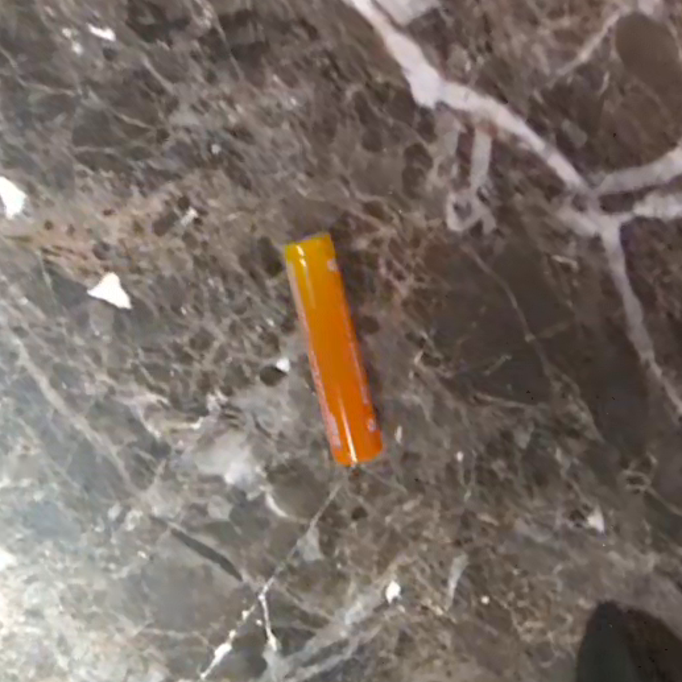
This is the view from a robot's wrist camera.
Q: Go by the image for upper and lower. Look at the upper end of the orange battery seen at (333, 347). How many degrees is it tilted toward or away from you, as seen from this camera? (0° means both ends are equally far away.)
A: 14° toward me
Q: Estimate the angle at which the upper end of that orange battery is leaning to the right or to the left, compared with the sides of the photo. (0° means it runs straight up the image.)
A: 13° to the left
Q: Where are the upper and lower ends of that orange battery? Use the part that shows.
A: (307, 237) and (361, 464)
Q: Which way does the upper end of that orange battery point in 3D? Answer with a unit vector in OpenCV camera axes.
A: (-0.23, -0.94, -0.24)
